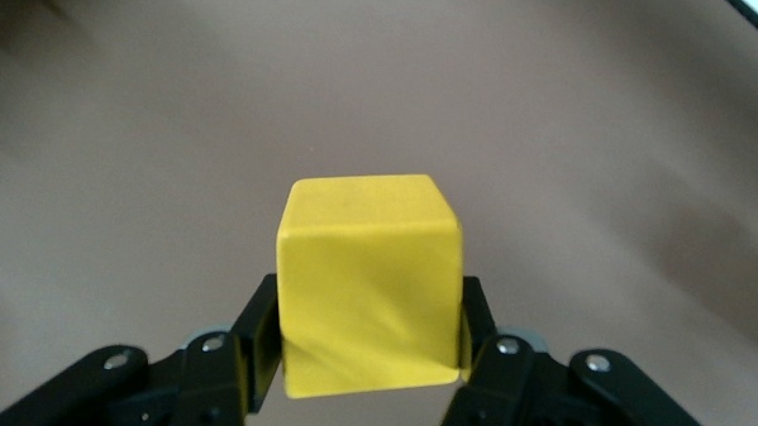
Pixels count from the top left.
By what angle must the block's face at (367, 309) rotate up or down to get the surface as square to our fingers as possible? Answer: turn it up by 1°
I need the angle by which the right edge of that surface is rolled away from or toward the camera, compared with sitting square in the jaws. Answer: away from the camera by 7°
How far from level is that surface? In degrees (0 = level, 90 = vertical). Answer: 9°
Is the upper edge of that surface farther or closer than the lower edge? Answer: closer
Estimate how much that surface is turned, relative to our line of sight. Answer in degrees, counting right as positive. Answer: 4
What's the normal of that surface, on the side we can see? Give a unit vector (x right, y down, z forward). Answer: [0.07, 0.30, -0.95]
